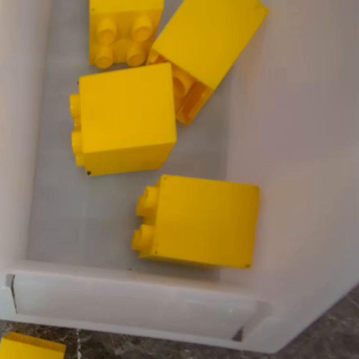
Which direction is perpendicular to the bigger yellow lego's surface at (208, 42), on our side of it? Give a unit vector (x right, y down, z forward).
[0.29, -0.28, -0.92]
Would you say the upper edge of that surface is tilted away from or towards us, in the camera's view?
Away from us
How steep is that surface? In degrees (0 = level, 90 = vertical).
1 degree
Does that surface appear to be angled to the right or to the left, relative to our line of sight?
To the right
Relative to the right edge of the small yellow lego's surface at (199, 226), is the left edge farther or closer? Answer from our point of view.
Closer
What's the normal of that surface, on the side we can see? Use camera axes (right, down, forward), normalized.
[0.28, -0.27, -0.92]
